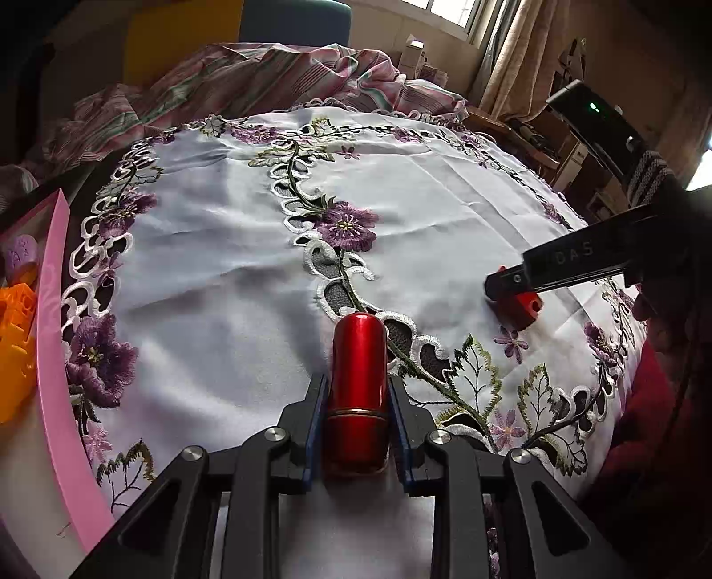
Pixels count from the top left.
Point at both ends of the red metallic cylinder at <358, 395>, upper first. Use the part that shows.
<362, 313> and <353, 476>
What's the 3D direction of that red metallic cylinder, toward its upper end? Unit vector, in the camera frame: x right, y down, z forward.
(0.05, -0.75, 0.66)
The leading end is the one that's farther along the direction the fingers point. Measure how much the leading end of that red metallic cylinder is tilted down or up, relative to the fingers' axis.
up by 38 degrees
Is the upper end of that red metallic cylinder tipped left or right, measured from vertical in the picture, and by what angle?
right by 3 degrees
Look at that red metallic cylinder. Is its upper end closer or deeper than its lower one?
deeper
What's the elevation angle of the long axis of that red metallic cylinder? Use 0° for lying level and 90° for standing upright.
1 degree
